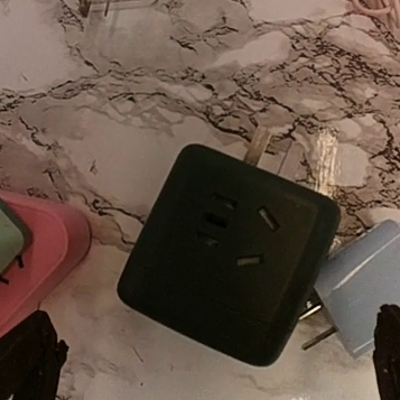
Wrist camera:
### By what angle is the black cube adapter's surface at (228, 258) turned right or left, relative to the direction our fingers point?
Left by 8 deg

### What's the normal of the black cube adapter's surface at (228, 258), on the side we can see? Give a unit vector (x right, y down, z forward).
(-0.15, -0.11, -0.98)

